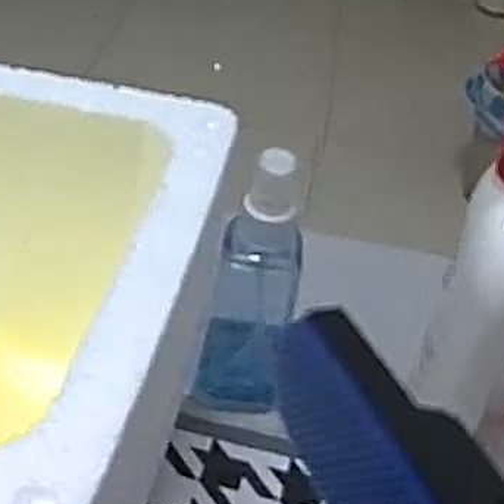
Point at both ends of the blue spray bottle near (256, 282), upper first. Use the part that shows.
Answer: (283, 149) and (223, 414)
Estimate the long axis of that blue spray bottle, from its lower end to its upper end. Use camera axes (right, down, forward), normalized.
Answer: [0.16, -0.83, -0.53]
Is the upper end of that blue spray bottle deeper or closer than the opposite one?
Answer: closer
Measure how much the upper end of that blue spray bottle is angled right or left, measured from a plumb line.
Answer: 1 deg left
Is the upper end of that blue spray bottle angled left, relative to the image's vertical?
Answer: nope
